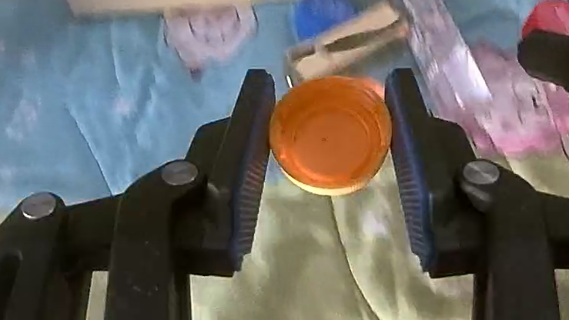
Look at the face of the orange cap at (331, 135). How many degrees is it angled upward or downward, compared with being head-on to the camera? 9° up
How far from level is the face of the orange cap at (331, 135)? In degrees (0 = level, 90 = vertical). 20°
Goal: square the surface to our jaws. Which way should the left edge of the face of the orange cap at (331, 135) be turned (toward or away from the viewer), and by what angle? Turn it 4° away from the viewer
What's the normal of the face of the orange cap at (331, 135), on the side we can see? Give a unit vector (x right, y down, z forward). x=-0.01, y=-0.10, z=-1.00
